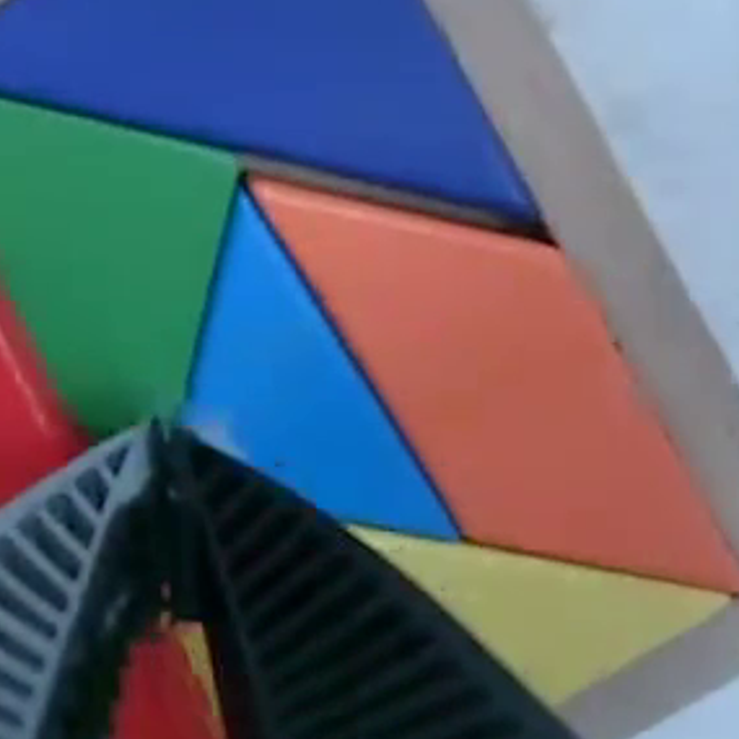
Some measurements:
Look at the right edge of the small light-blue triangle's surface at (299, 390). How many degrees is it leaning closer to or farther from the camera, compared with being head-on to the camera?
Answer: 5 degrees farther.
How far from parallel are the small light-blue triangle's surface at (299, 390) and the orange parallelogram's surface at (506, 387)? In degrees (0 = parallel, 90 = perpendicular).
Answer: 2 degrees.
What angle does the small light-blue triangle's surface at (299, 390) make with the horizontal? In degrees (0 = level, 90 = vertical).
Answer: 2 degrees.
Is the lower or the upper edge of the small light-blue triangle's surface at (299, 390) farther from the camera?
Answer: Lower.
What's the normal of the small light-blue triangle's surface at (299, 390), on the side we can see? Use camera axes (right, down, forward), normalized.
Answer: (0.14, 0.31, -0.94)
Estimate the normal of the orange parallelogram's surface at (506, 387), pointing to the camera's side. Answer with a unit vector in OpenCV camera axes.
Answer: (0.18, 0.30, -0.93)
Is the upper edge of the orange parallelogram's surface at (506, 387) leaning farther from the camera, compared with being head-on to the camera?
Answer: No.
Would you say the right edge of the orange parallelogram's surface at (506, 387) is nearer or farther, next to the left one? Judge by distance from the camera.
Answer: Farther.
